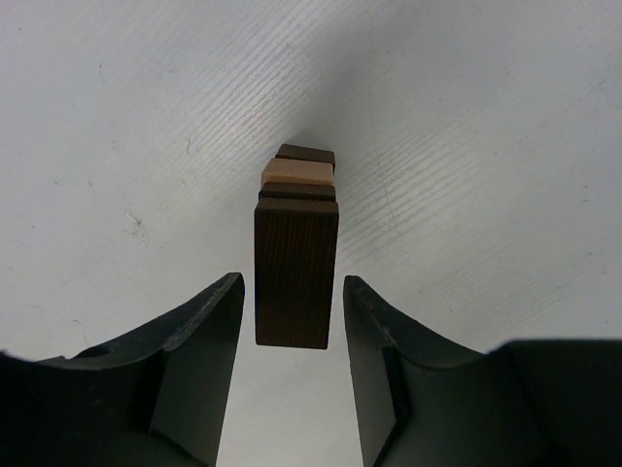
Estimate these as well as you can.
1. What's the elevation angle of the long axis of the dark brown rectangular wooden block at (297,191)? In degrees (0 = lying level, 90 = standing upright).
3°
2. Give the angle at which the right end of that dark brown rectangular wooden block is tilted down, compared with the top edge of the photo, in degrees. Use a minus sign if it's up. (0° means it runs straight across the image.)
3
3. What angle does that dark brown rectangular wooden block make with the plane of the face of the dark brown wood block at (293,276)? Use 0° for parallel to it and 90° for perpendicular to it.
1°
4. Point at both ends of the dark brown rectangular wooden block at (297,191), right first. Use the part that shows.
(336,193) and (259,189)
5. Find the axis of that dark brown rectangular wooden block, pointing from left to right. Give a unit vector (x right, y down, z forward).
(1.00, 0.05, 0.03)
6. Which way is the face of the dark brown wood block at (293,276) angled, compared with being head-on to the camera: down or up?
down
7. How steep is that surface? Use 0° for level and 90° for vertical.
3°
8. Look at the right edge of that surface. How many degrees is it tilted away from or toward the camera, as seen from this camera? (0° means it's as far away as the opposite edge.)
3° toward
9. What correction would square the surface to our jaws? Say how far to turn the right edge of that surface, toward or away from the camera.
turn it 1° away from the camera
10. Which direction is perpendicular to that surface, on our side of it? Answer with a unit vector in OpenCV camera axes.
(-0.01, 0.36, -0.93)
